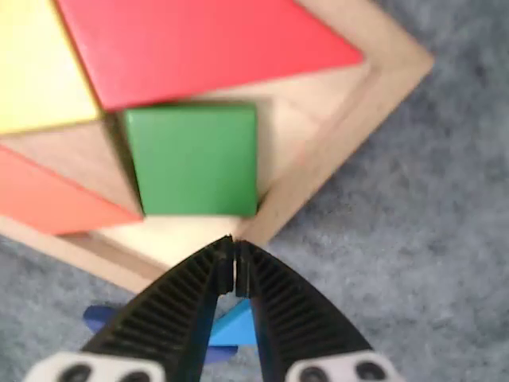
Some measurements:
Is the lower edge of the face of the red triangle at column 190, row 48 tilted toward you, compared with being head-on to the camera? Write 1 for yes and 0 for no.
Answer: 0
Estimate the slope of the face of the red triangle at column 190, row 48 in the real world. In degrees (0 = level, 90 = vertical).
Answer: 1°
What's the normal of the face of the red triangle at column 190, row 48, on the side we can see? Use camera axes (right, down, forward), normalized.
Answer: [-0.03, 0.51, -0.86]
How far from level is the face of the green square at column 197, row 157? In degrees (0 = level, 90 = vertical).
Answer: 2°
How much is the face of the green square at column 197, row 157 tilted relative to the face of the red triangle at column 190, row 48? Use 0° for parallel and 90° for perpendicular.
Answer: 2°
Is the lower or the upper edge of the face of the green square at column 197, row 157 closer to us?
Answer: the upper edge
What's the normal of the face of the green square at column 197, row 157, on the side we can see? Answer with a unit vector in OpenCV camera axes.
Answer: [0.00, 0.54, -0.84]
